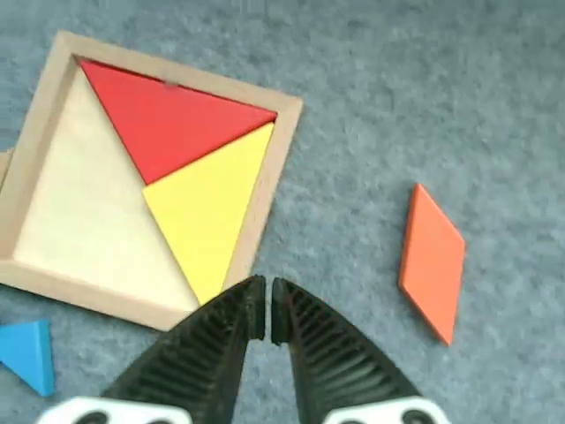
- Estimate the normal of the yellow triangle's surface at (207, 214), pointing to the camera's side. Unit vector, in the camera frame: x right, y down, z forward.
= x=0.00, y=-0.06, z=-1.00
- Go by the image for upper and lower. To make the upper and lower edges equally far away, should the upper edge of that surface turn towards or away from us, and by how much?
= turn it 3 degrees towards us
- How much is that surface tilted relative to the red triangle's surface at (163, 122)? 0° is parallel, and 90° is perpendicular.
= 2 degrees
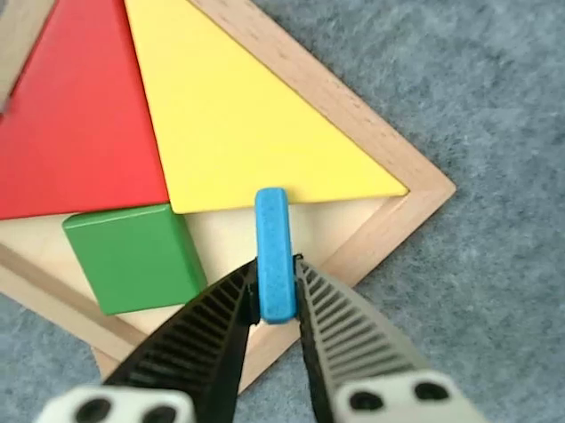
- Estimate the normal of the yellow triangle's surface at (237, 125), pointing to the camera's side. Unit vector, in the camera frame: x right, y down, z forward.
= x=-0.03, y=0.37, z=-0.93
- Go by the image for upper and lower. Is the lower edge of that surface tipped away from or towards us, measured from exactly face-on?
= away from us
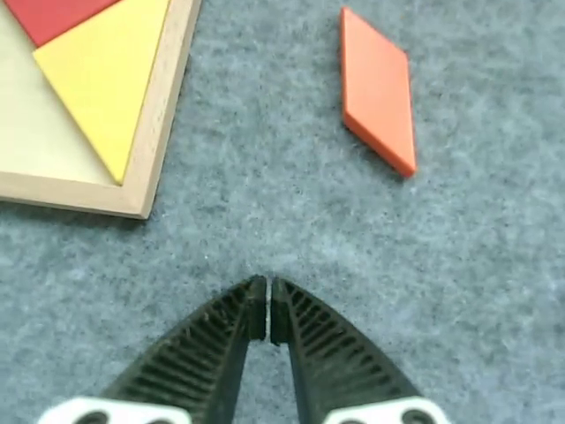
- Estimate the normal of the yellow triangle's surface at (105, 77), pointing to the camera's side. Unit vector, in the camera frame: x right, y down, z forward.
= x=-0.01, y=-0.25, z=-0.97
